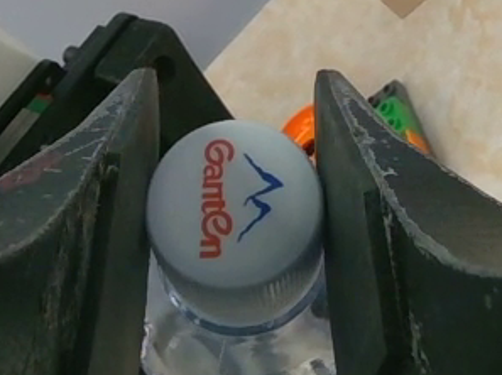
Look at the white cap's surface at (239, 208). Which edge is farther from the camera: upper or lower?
upper
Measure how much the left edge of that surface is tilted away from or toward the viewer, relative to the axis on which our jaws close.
toward by 1 degree
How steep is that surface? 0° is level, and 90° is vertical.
45 degrees
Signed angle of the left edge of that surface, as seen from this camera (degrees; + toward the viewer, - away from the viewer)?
0
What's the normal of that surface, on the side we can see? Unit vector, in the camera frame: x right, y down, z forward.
(0.02, -0.37, -0.93)
